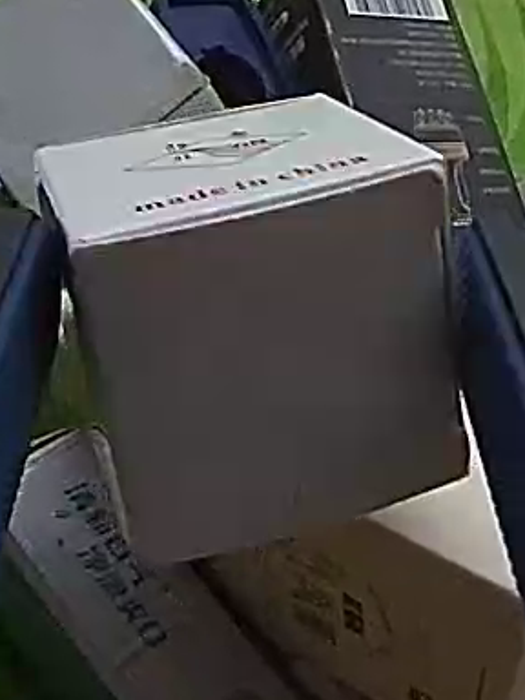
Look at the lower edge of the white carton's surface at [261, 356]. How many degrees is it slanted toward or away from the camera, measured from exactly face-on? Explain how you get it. Normal (right, down, forward): [0.19, 0.41, -0.89]
Result: away by 25 deg
